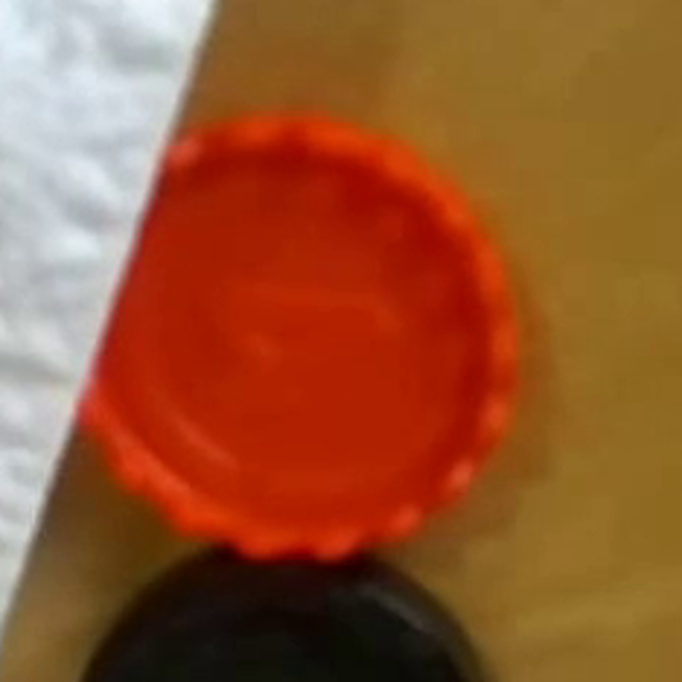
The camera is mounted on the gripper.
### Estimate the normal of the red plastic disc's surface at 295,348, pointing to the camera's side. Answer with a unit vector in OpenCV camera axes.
x=-0.15, y=0.30, z=-0.94

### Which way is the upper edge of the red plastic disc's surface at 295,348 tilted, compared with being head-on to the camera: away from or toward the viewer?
toward the viewer

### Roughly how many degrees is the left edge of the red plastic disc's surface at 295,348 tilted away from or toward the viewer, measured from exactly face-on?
away from the viewer by 10 degrees

